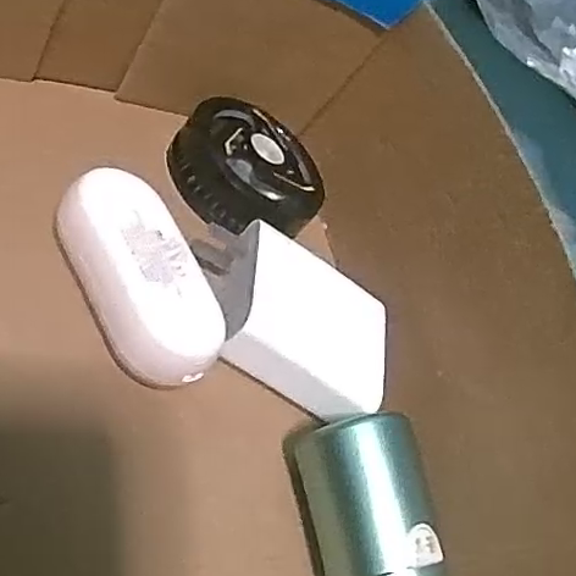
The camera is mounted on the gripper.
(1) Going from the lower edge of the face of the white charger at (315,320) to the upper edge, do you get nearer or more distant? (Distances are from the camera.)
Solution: more distant
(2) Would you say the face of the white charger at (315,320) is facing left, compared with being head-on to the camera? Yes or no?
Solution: no
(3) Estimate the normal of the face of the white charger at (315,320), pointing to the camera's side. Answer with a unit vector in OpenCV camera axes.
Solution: (0.56, -0.38, -0.74)
